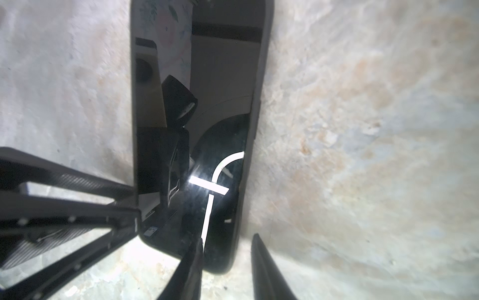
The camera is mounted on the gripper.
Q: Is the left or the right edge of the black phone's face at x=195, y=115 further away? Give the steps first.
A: Normal (right, down, forward): x=-0.22, y=0.18, z=-0.96
Result: The left edge
